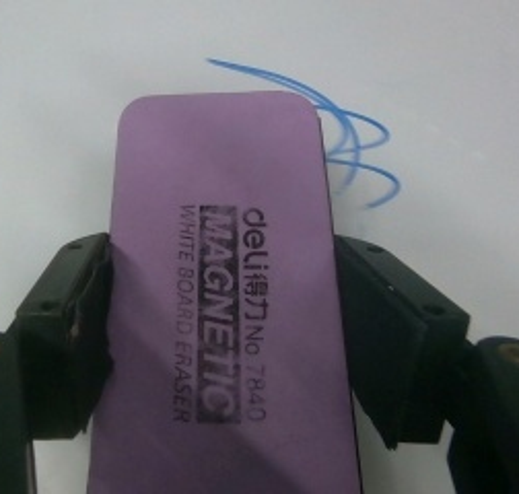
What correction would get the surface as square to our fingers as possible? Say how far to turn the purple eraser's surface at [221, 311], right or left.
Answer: turn it right by 6°
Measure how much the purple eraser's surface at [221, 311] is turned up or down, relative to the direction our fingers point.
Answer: up by 34°
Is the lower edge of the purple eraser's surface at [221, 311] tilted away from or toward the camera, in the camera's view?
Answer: toward
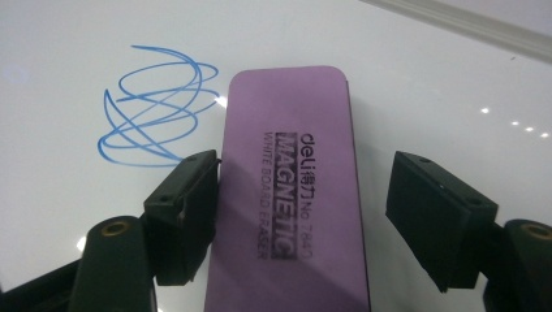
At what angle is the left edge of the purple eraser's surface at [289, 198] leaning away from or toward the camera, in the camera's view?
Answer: away by 6°
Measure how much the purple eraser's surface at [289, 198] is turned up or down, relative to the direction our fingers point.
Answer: up by 40°
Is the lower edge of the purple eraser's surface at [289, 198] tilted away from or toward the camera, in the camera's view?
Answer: toward
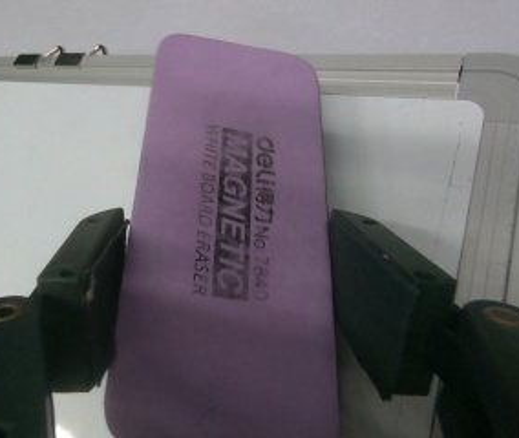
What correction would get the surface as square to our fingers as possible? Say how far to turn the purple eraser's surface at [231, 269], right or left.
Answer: turn it left by 4°
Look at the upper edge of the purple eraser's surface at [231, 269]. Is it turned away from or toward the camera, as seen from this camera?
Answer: away
